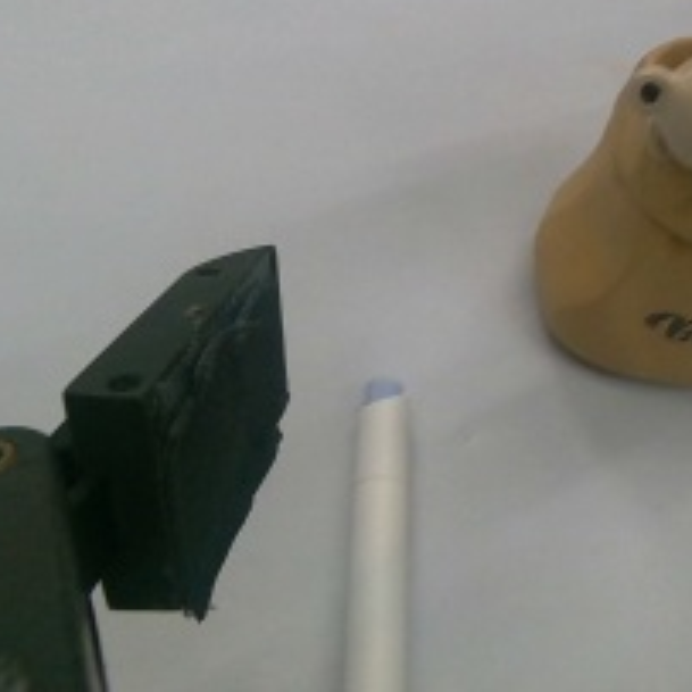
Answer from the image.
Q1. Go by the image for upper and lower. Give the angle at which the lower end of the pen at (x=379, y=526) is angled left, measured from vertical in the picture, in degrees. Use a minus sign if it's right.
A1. 2

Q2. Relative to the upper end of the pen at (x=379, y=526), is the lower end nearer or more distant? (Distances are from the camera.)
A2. nearer

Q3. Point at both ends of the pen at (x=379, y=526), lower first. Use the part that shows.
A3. (x=373, y=690) and (x=385, y=380)

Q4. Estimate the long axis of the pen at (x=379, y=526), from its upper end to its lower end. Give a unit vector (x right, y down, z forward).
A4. [-0.06, 0.86, -0.51]

